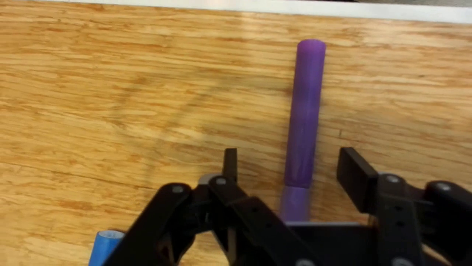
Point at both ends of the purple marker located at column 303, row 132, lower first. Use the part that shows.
column 294, row 222 and column 311, row 39
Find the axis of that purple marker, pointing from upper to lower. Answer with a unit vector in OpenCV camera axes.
[-0.11, 0.99, -0.07]
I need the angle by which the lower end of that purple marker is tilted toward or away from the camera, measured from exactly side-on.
toward the camera by 6 degrees
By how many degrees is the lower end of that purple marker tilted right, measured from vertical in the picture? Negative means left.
-5
